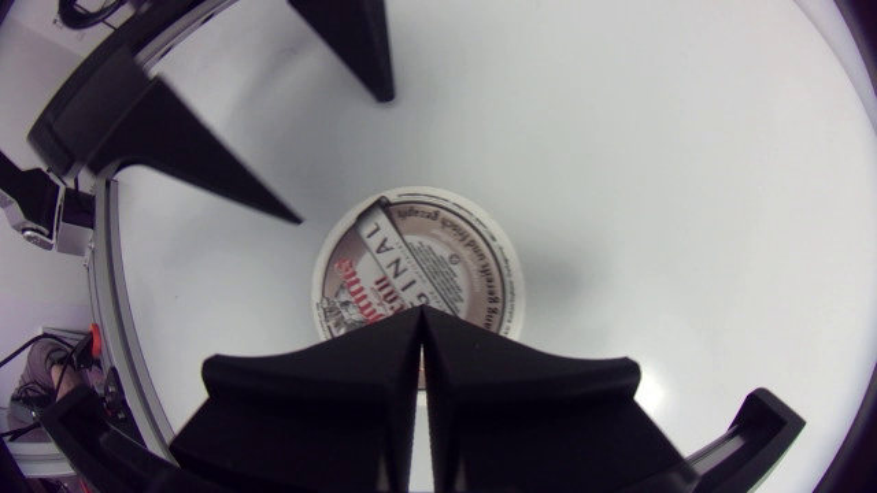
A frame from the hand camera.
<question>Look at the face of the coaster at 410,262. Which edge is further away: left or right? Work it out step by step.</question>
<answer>Normal (right, down, forward): x=-0.23, y=-0.11, z=-0.97
Result: The left edge.</answer>
